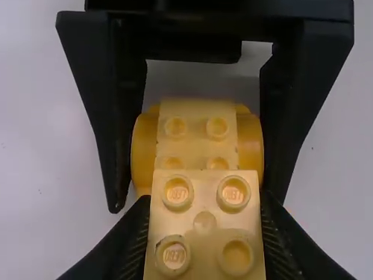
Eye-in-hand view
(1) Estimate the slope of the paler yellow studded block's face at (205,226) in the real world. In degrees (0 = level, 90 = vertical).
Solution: 2°
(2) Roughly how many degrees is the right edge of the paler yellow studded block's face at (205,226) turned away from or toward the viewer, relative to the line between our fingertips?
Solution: 1° away from the viewer
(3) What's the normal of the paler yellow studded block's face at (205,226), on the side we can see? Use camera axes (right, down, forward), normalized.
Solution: (-0.04, -0.36, -0.93)
